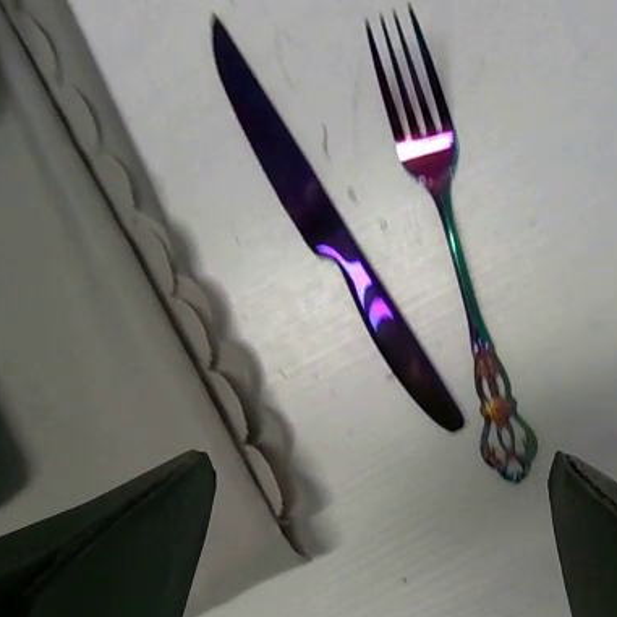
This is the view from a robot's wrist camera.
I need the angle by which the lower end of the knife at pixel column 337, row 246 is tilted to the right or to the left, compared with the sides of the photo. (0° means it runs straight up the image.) 32 deg right.
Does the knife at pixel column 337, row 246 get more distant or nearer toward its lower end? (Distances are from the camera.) Nearer.
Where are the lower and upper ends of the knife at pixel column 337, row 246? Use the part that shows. column 454, row 432 and column 199, row 26
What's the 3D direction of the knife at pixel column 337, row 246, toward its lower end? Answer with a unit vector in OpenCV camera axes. [0.52, 0.84, -0.18]
